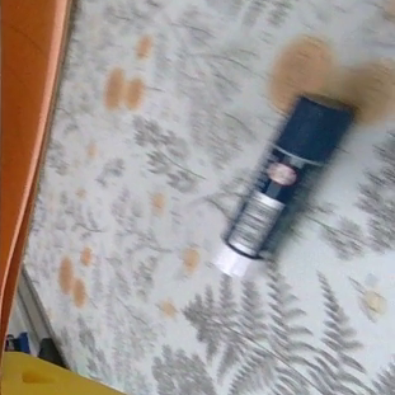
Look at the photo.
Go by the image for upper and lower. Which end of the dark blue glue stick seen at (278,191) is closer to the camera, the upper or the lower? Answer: the upper end
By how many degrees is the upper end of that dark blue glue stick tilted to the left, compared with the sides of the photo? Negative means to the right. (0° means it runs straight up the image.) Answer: -29
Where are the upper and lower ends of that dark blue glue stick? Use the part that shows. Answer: (330,99) and (230,276)
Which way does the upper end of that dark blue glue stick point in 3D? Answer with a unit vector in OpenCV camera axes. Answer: (0.38, -0.84, -0.38)
